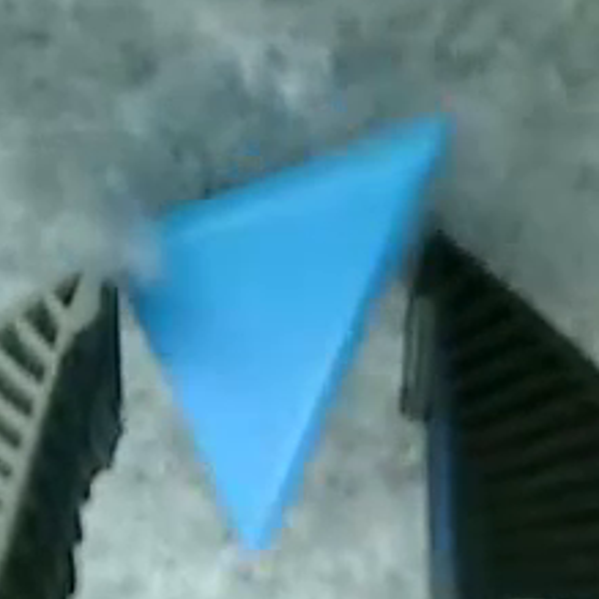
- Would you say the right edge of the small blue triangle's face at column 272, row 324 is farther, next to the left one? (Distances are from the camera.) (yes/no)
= no
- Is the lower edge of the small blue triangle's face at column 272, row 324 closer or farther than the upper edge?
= farther
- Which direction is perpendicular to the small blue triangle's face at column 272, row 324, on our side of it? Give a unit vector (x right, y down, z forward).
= (-0.25, 0.28, -0.93)
